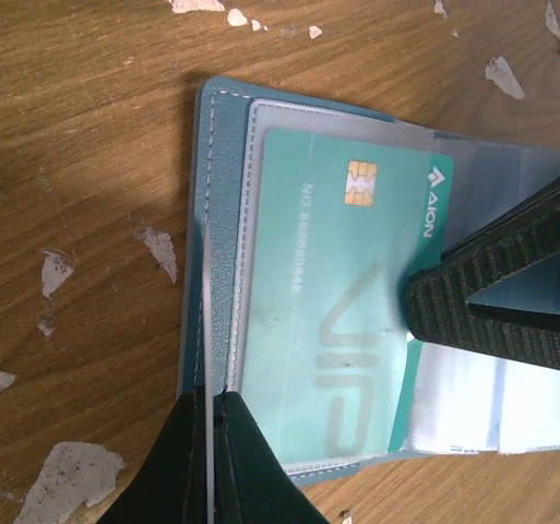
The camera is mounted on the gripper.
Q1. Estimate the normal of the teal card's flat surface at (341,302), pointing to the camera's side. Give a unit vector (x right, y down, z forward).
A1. x=0.47, y=0.12, z=-0.88

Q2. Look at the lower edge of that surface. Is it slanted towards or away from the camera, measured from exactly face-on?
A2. away

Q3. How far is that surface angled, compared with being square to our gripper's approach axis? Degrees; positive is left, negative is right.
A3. -20

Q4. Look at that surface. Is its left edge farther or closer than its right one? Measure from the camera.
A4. closer

